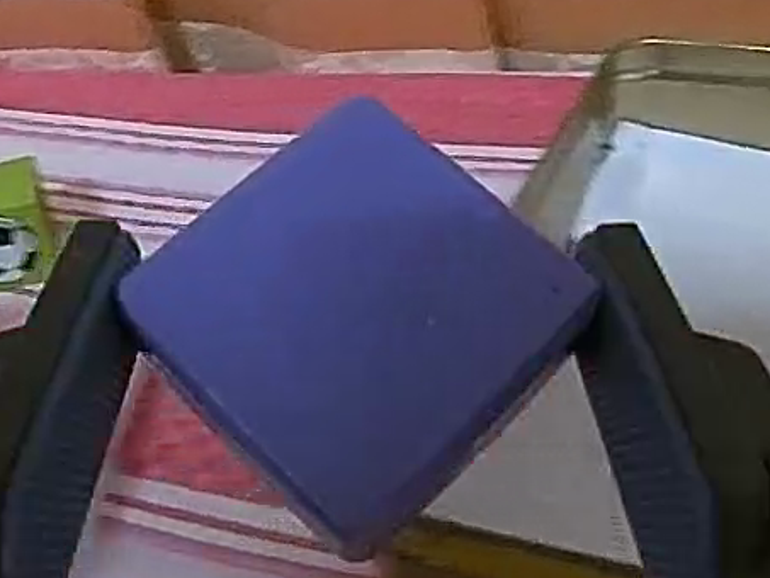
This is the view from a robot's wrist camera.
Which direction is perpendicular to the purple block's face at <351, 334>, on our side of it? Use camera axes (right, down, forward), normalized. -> x=0.03, y=-0.42, z=-0.91
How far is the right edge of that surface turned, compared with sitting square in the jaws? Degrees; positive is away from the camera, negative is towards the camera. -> 0
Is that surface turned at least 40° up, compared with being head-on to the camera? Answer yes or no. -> no
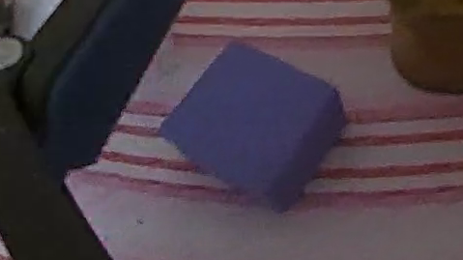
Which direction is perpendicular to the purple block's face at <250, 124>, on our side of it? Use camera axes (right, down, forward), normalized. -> x=-0.26, y=-0.41, z=-0.87
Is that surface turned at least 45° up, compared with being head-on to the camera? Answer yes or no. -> no
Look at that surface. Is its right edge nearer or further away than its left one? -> nearer
